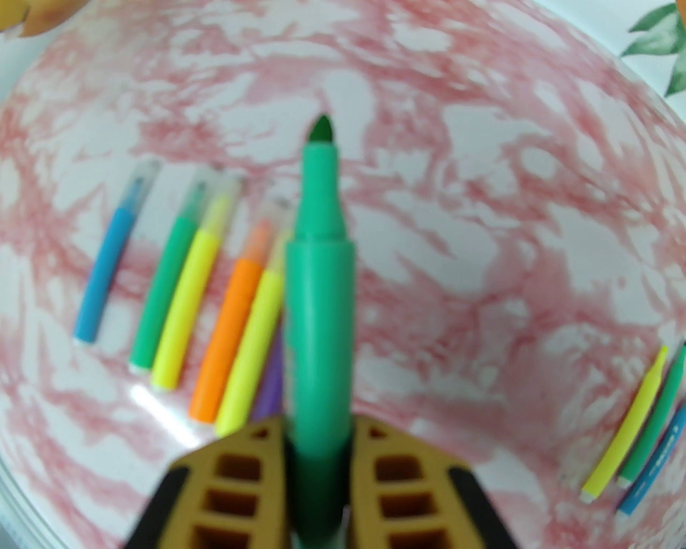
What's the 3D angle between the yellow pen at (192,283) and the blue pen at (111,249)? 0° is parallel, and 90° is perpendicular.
1 deg
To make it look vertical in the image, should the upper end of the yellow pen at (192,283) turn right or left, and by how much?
Turn it 19 deg left
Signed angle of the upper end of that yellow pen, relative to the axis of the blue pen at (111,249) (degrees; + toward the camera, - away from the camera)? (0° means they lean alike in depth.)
1
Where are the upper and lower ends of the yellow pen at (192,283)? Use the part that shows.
(232,177) and (159,389)
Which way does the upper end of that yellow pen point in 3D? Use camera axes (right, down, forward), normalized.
[0.26, -0.93, 0.24]
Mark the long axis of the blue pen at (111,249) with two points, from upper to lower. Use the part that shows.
(153,158) and (81,342)
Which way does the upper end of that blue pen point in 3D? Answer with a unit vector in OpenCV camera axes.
[0.25, -0.93, 0.26]
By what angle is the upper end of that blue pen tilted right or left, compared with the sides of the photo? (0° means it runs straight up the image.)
21 deg right
